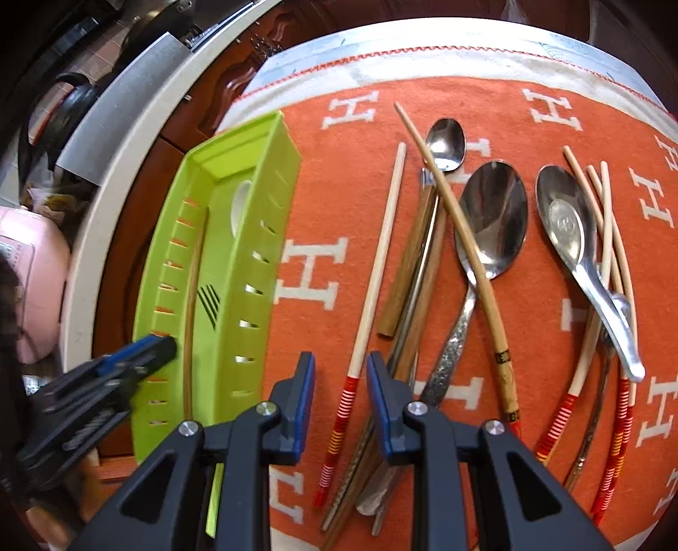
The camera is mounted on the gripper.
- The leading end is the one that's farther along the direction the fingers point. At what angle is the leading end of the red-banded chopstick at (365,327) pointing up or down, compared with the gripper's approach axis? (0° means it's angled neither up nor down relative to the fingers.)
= 67° up
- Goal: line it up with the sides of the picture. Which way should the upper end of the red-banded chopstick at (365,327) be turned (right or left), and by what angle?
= Turn it 13° left
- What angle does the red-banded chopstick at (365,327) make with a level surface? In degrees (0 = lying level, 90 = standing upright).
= 1°
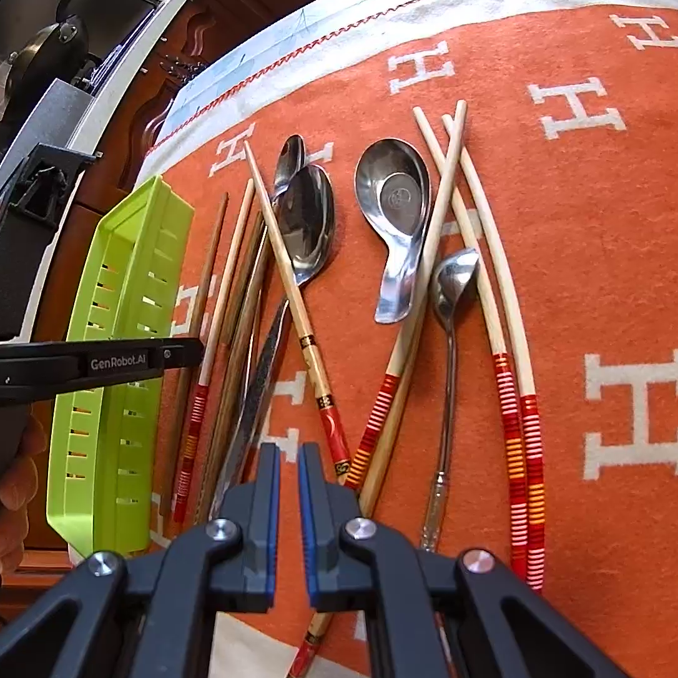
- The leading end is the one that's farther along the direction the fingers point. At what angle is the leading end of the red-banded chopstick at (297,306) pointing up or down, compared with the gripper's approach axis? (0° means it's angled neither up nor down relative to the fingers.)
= 52° up
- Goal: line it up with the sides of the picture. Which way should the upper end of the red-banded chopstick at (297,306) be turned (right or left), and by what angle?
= Turn it 17° right
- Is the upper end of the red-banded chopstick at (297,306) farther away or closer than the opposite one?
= Farther away
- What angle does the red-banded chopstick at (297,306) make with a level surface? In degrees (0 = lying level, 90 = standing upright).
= 4°
